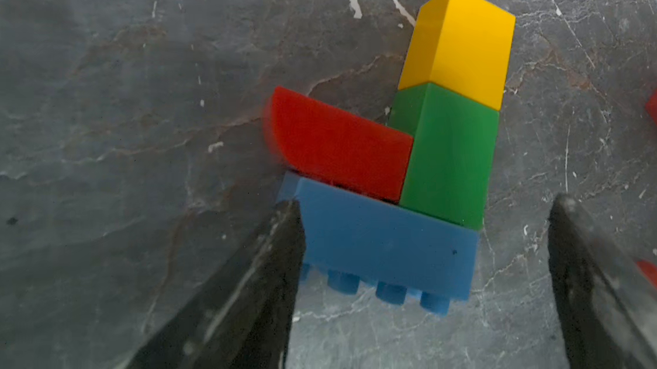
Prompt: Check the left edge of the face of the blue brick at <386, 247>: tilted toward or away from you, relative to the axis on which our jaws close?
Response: toward me

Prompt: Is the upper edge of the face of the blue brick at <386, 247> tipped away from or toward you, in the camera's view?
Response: toward me

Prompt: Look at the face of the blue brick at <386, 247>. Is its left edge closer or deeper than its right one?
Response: closer

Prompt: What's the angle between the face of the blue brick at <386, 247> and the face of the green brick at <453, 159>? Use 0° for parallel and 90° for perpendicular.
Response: 2°

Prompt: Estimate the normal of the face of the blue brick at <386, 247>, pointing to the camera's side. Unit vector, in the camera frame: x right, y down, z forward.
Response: x=0.22, y=0.12, z=-0.97

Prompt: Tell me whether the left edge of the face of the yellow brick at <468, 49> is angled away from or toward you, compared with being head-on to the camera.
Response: toward me

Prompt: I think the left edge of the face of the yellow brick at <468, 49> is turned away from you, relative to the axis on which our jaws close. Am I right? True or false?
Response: false

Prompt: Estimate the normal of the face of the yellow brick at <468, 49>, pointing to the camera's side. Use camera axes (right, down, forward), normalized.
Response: x=0.21, y=0.10, z=-0.97

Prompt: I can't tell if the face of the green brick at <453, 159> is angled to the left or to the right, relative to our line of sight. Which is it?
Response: to the right

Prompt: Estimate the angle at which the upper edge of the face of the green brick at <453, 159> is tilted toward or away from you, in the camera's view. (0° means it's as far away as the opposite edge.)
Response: toward me by 2°

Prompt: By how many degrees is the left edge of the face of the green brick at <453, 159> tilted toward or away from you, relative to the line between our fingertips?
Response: toward me by 26°

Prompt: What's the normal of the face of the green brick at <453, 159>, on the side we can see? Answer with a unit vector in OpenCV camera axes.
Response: x=0.22, y=0.09, z=-0.97

